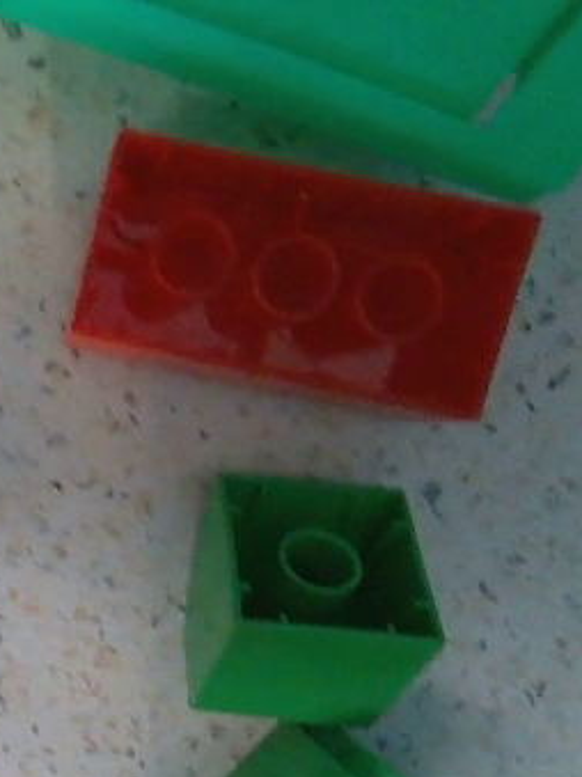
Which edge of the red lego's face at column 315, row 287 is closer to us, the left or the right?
left
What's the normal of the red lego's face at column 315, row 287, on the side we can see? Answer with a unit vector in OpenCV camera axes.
x=0.31, y=-0.04, z=-0.95
